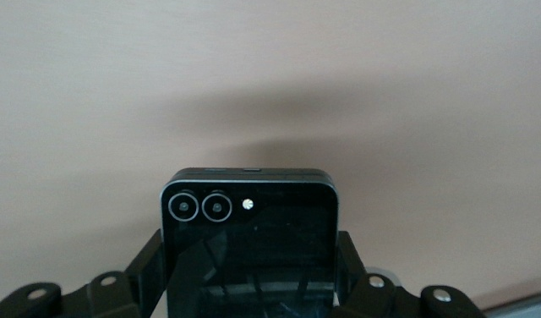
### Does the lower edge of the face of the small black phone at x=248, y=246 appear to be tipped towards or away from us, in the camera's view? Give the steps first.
Normal (right, down, forward): x=0.02, y=0.23, z=-0.97
Result: Away from us

